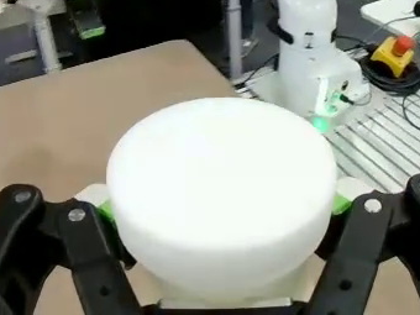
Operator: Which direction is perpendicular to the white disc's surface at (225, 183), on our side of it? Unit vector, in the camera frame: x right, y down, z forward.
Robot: x=-0.07, y=-0.73, z=-0.67
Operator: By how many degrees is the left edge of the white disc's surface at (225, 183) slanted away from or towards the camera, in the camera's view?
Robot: Away by 4 degrees.
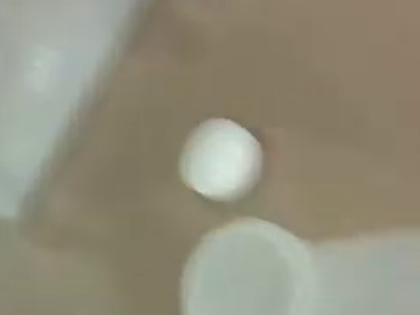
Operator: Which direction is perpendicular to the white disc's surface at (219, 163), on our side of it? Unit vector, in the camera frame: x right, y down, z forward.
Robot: x=-0.58, y=-0.28, z=-0.77
